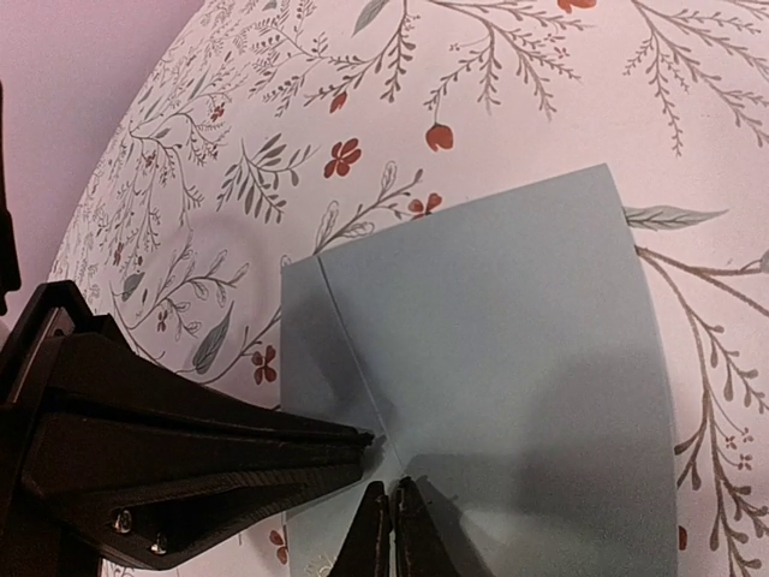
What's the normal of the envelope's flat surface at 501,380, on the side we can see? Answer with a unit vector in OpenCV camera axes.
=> [-0.53, -0.27, -0.80]
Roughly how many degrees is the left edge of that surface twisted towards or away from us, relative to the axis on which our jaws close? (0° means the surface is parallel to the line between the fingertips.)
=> 31 degrees away from us.
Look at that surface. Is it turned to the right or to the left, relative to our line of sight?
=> To the left.
